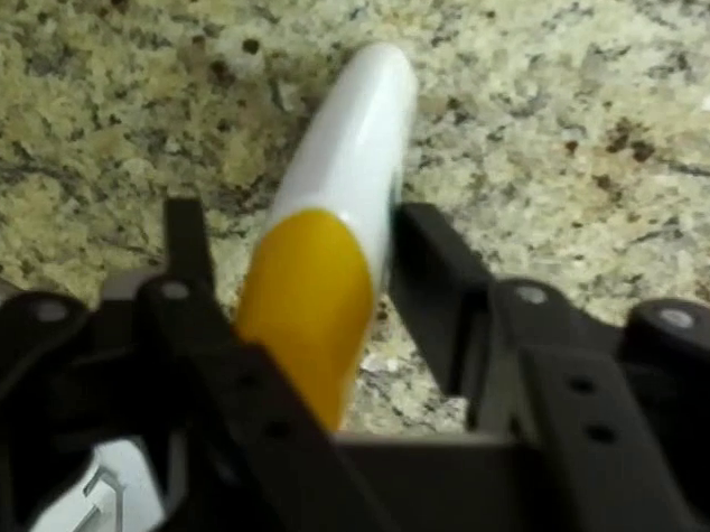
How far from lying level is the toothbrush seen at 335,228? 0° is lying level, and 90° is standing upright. 79 degrees
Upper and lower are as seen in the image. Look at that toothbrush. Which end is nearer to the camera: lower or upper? Lower
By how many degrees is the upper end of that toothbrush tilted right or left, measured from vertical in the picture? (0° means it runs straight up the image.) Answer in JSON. {"direction": "right", "degrees": 14}
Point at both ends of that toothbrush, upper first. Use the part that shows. 381,42 and 288,417
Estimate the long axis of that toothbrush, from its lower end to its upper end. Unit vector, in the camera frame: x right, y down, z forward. x=0.15, y=-0.69, z=0.70
